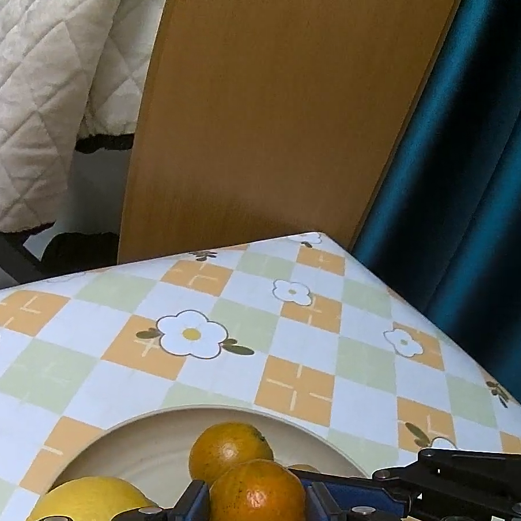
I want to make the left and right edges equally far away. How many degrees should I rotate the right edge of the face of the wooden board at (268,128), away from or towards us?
turn it towards us by 9°

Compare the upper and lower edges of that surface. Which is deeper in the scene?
lower

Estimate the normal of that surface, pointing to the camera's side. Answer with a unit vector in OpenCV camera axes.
x=0.13, y=0.52, z=-0.84

